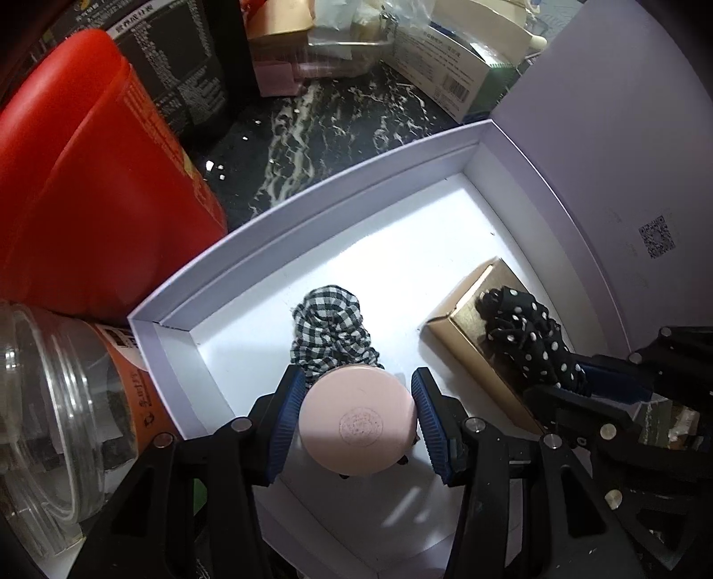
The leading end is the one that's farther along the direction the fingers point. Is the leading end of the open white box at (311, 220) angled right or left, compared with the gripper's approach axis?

Right.

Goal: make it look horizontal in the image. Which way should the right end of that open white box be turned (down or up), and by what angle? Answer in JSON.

{"turn": "down", "degrees": 30}

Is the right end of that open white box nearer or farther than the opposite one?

Farther.

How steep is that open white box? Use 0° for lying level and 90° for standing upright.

1°.

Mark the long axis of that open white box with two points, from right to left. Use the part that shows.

(499, 133) and (142, 339)

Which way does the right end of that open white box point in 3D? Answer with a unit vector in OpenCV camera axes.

(0.83, -0.53, 0.16)

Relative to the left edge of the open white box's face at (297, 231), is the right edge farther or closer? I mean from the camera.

Farther.

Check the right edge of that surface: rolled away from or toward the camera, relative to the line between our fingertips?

Away.

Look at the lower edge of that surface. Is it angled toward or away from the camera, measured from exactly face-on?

Away.

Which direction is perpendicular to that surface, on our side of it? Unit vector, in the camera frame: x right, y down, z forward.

(0.56, 0.80, -0.21)

